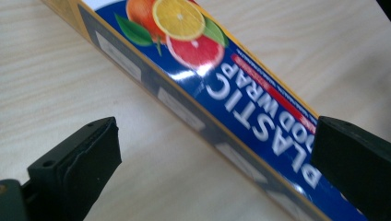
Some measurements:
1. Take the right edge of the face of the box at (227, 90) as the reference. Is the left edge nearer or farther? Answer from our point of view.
Nearer
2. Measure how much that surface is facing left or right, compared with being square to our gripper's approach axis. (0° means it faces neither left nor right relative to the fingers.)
Right by 16 degrees
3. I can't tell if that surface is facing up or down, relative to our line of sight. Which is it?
Up
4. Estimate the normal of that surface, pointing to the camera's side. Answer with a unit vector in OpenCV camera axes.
x=0.24, y=-0.23, z=-0.94
